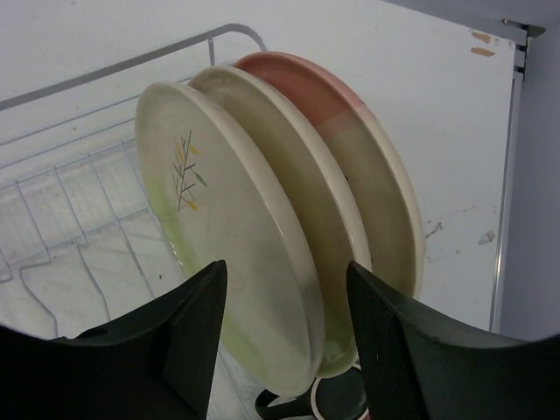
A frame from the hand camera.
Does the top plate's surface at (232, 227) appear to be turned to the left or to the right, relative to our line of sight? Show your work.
Normal (right, down, forward): (-0.79, 0.37, -0.49)
Result: To the left.
